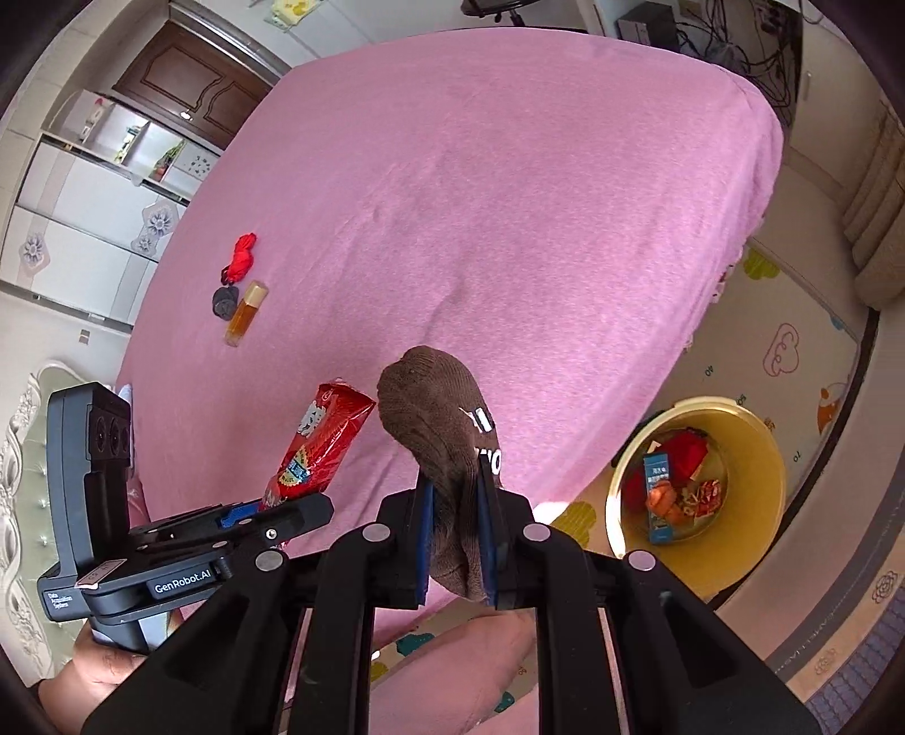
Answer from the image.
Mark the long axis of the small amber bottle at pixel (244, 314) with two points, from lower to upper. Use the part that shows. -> (229, 344) and (261, 283)
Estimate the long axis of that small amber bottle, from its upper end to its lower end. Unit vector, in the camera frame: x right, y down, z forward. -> [-0.64, 0.73, 0.22]
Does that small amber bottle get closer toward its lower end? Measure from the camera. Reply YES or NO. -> NO
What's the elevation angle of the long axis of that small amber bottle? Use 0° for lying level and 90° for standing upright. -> 2 degrees
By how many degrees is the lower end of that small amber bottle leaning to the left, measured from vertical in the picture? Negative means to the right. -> 28
